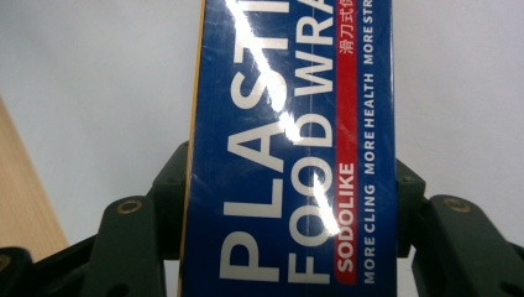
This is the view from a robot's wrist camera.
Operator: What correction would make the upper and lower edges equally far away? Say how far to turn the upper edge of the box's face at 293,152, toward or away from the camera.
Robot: turn it 8 deg toward the camera
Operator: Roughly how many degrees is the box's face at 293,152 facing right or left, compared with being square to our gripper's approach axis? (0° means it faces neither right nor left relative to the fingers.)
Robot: 3 deg left
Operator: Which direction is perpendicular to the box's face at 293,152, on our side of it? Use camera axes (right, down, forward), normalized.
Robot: x=-0.03, y=-0.15, z=-0.99
